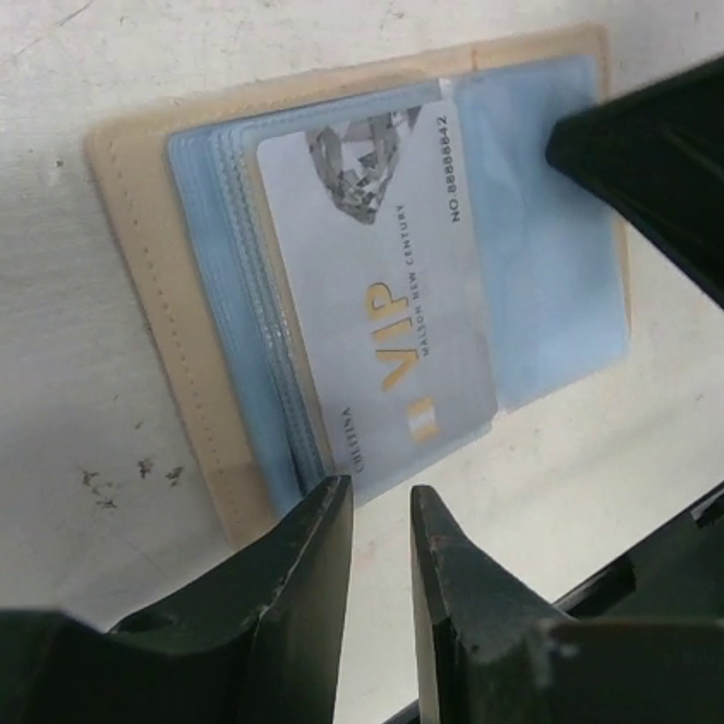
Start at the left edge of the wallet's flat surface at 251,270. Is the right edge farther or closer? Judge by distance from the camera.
farther
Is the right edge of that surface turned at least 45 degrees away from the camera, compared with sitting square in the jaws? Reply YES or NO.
NO
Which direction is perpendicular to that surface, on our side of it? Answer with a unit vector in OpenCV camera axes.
[0.44, 0.19, -0.88]
